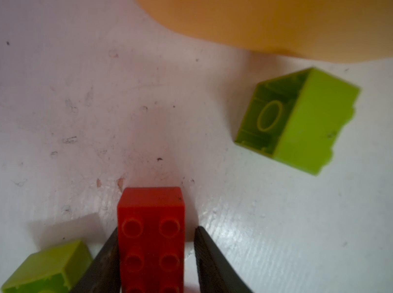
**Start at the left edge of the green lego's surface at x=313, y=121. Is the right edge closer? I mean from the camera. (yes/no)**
no

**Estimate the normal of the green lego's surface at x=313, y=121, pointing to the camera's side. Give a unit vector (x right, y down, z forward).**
x=0.20, y=0.18, z=-0.96

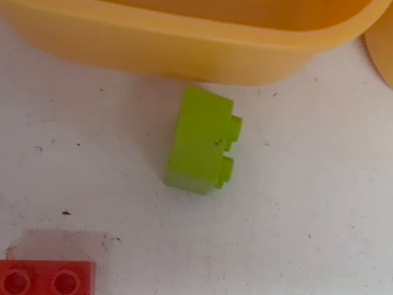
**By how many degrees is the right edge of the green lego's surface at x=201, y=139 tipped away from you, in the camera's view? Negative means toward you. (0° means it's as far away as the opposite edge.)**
7

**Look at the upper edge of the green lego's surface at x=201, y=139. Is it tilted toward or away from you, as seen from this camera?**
away from me

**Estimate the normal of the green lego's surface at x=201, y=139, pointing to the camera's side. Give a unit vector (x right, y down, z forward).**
x=0.10, y=-0.23, z=-0.97

